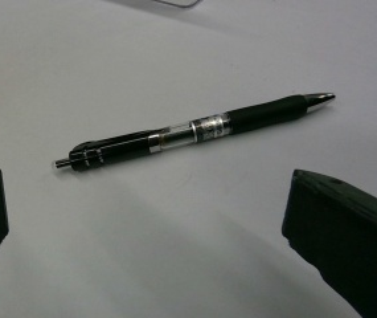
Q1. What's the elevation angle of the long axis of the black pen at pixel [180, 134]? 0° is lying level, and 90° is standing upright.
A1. 0 degrees

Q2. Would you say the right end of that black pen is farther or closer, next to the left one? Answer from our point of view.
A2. farther

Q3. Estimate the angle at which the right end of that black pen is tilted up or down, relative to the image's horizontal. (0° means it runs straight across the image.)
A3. up by 13 degrees

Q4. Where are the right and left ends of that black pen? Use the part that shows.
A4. [335, 98] and [54, 164]

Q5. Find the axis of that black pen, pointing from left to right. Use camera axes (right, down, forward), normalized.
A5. [0.96, -0.22, 0.15]

